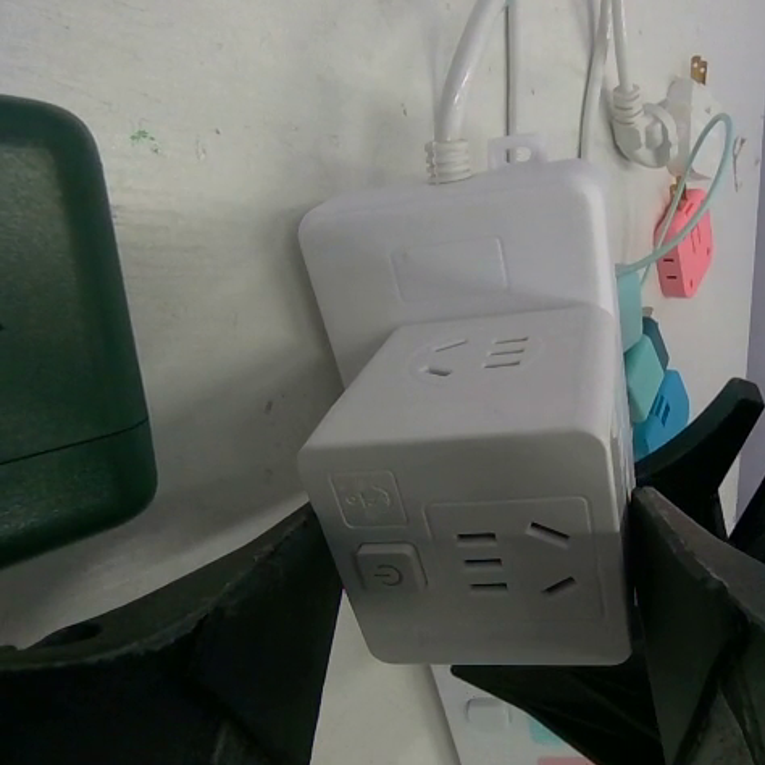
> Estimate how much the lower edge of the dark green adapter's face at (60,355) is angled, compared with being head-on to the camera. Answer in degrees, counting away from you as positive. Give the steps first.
Normal (right, down, forward): [0.76, 0.09, -0.65]
Result: 4
